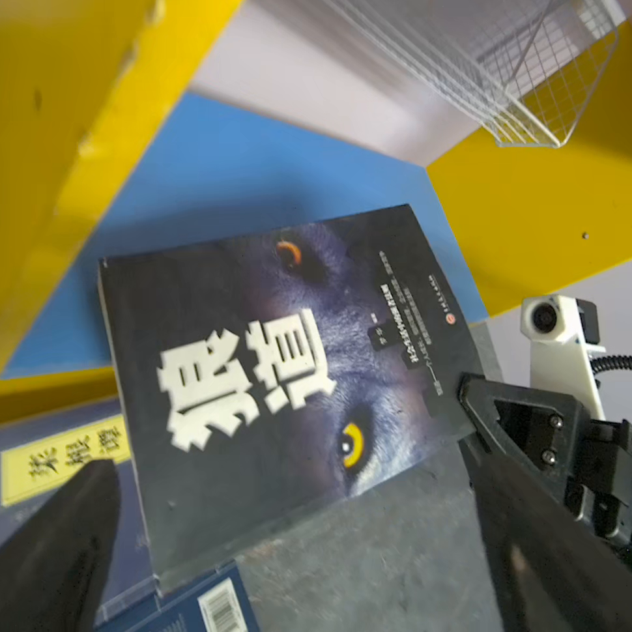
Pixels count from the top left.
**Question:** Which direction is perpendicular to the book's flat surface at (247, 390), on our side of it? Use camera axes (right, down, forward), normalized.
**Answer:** x=0.49, y=-0.30, z=-0.82

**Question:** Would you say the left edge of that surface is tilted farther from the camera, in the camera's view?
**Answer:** No.

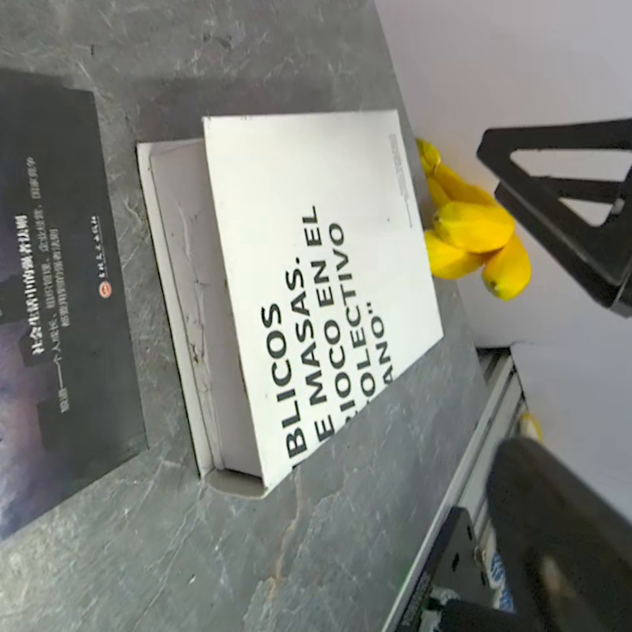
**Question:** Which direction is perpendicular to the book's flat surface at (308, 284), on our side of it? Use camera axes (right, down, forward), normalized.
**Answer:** x=0.84, y=-0.03, z=-0.55

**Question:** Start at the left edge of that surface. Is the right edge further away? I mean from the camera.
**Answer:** Yes.

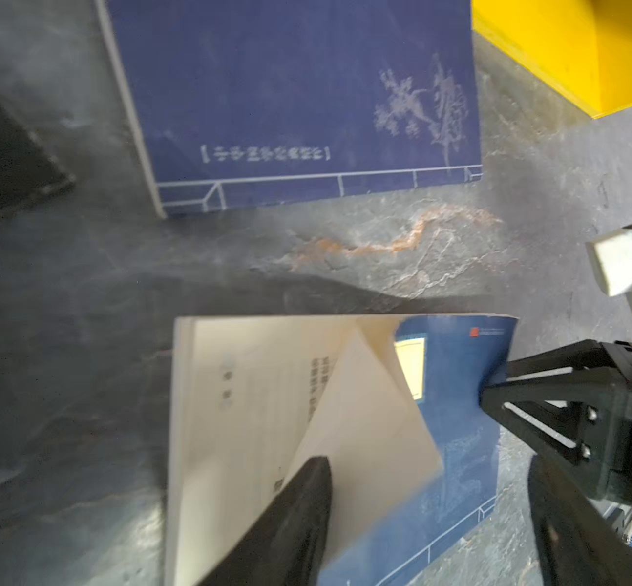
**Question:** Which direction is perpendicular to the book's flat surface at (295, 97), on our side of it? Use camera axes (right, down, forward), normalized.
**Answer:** x=0.52, y=0.14, z=-0.84

